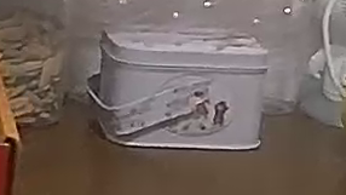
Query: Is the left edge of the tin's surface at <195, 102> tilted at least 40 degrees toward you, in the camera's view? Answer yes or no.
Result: No
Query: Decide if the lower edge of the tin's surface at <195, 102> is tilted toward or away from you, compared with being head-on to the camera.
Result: Away from me
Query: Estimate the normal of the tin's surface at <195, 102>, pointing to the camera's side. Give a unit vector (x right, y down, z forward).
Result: x=0.28, y=0.22, z=-0.94
